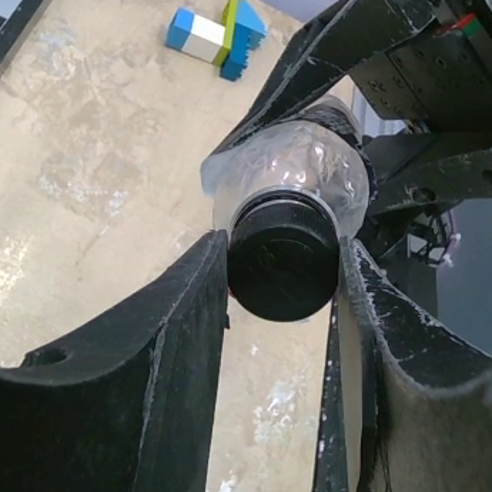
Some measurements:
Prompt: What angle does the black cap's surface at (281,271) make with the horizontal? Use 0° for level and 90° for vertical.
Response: 56°

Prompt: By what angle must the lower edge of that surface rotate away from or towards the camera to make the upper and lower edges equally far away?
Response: turn it 25° towards the camera

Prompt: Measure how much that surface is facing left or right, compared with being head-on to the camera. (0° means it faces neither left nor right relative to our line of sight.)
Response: 5° left

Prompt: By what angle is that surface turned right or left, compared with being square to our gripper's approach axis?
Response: 3° left

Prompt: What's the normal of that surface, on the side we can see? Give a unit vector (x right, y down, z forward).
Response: [-0.14, 0.38, -0.91]

